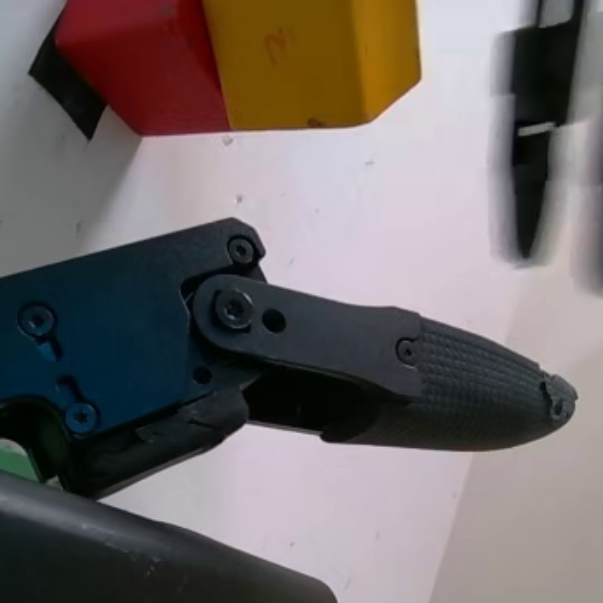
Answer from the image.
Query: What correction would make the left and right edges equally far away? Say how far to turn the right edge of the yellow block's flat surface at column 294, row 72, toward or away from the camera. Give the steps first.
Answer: Normal (right, down, forward): [-0.41, 0.55, -0.73]
Result: Turn it away from the camera by 26°
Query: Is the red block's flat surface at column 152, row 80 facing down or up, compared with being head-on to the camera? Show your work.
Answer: Normal (right, down, forward): [-0.30, 0.88, -0.36]
Result: Down
